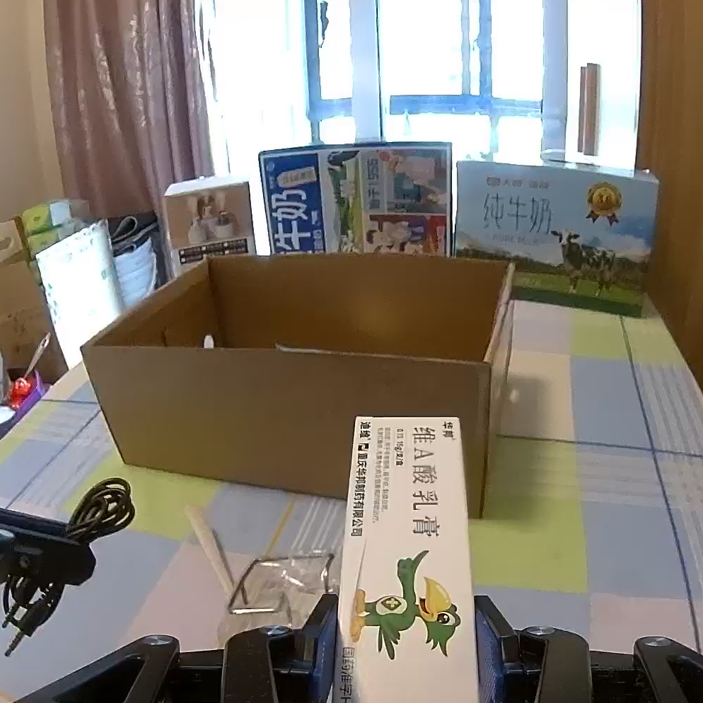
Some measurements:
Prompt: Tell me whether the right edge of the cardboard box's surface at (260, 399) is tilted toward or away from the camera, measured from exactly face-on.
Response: toward

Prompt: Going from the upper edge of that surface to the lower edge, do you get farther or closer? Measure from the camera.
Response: farther

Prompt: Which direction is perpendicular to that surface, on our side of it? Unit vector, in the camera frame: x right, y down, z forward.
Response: x=-0.31, y=0.46, z=-0.83

